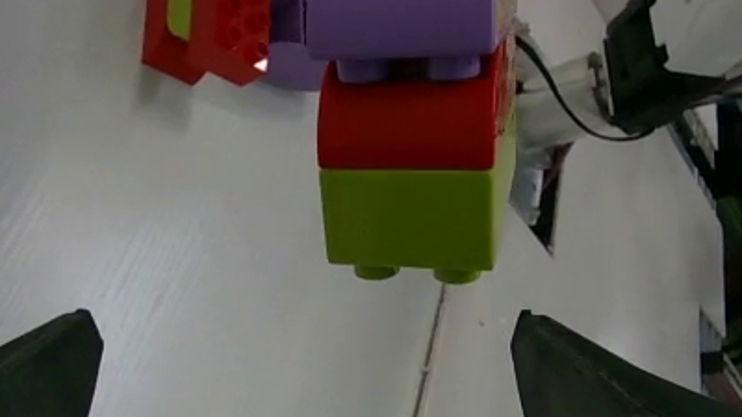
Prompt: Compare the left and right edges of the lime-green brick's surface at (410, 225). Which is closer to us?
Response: right

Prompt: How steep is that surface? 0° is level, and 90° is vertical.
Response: 78 degrees

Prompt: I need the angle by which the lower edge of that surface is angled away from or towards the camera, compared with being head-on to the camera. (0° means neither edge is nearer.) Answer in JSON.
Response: {"direction": "away", "degrees": 31}

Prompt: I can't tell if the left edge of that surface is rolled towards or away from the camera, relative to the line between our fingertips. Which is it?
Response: away

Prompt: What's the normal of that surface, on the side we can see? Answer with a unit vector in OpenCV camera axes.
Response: (-0.24, 0.49, -0.84)

